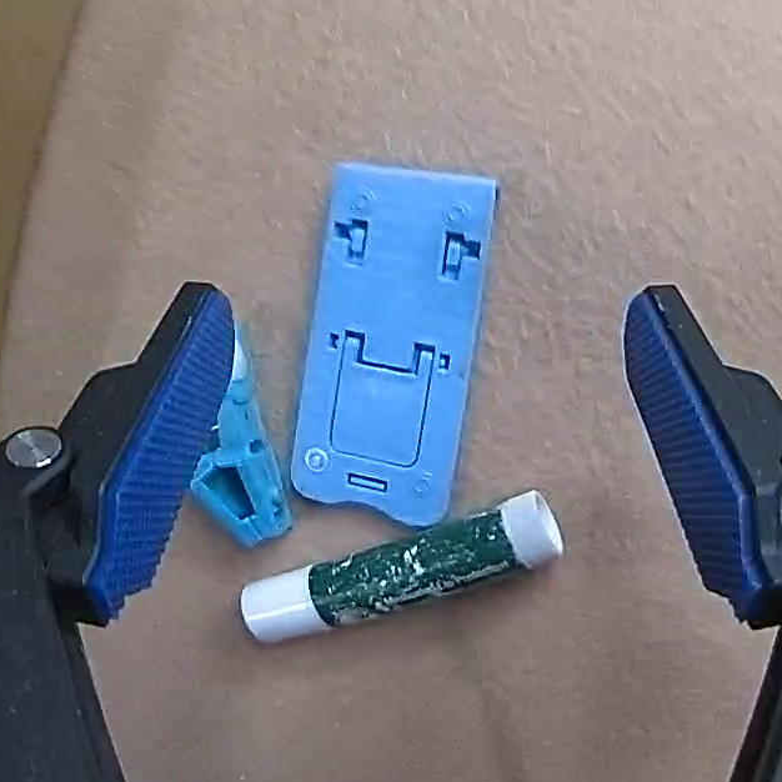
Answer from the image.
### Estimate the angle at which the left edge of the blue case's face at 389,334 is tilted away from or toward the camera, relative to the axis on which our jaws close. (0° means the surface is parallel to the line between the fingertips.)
Away from the camera by 14°

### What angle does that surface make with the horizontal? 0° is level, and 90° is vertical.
3°

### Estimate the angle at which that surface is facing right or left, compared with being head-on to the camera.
Left by 16°

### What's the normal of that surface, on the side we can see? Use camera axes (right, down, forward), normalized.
x=-0.28, y=0.09, z=-0.96

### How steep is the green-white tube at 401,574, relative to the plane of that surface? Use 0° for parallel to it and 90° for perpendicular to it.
1°

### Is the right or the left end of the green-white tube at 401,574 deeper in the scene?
The left end

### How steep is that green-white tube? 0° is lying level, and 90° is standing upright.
1°

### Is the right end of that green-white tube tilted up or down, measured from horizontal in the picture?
Up

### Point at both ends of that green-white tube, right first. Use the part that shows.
555,517 and 243,619

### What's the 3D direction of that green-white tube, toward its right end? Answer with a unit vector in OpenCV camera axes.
x=0.88, y=-0.38, z=-0.27

